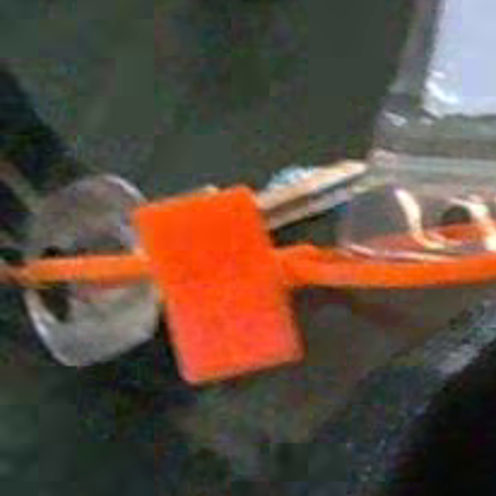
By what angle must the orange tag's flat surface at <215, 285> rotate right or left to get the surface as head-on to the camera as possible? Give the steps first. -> Normal (right, down, forward): (-0.24, 0.01, -0.97)
Result: turn it 15 degrees right
